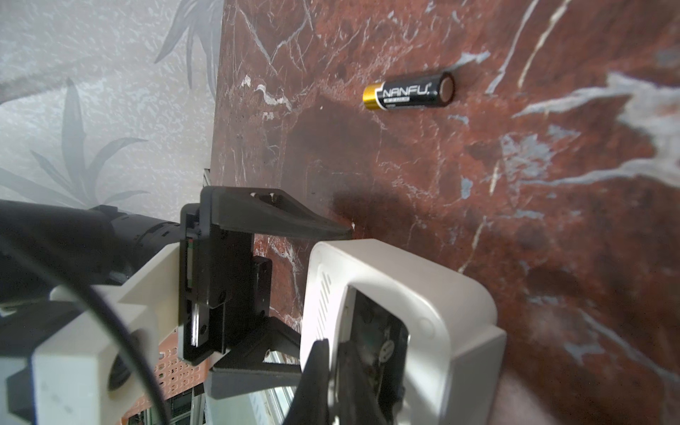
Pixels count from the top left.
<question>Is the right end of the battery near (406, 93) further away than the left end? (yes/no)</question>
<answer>No</answer>
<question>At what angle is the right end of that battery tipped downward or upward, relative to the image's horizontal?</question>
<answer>Upward by 6 degrees</answer>
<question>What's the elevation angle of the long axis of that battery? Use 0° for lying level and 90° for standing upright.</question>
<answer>2 degrees</answer>
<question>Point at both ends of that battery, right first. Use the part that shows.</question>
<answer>(454, 88) and (363, 98)</answer>
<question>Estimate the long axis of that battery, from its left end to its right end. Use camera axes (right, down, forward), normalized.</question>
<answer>x=0.63, y=0.26, z=-0.73</answer>
